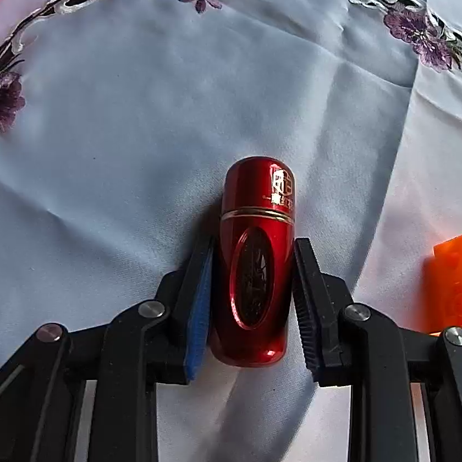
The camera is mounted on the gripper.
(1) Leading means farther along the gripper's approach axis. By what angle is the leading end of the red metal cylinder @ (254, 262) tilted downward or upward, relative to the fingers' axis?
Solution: 54° upward
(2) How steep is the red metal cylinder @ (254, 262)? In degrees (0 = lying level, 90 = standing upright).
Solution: 7°
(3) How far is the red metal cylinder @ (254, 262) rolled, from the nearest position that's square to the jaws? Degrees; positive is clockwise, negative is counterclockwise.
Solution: 4
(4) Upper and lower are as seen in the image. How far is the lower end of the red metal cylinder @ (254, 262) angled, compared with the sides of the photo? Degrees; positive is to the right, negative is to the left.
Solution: -4
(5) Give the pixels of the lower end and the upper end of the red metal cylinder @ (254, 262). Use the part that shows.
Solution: (247, 366) and (260, 156)
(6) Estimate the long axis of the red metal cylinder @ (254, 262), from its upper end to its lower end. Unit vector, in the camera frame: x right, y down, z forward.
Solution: x=-0.08, y=0.98, z=-0.16
